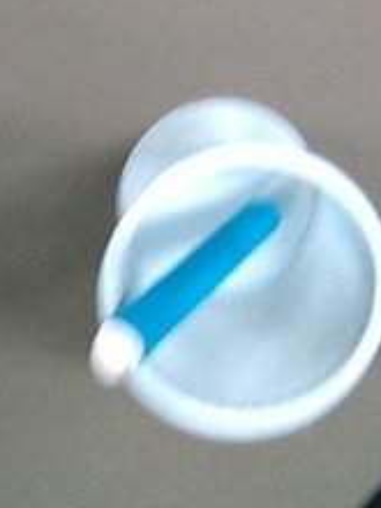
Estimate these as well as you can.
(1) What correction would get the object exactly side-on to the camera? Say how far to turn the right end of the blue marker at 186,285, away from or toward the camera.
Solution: Turn it 45 deg toward the camera
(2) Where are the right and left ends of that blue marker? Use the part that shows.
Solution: 276,204 and 91,371
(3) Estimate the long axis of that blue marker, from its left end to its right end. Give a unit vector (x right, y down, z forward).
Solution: (0.54, -0.45, 0.71)
